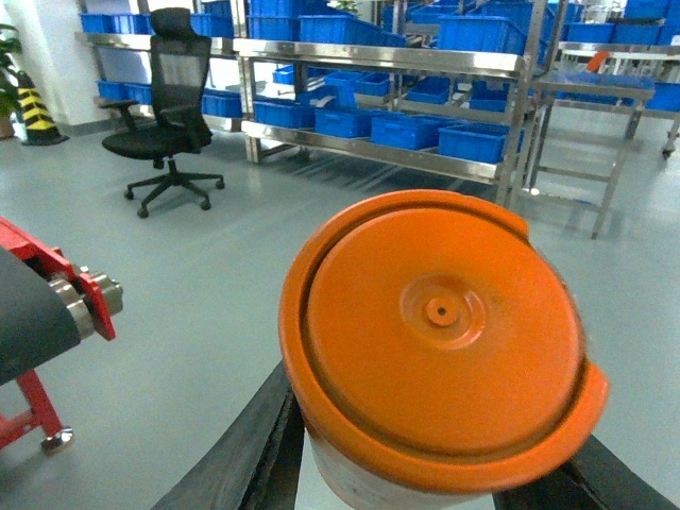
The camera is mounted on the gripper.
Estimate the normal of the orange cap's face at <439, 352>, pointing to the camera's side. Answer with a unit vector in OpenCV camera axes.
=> x=0.00, y=-0.24, z=-0.97
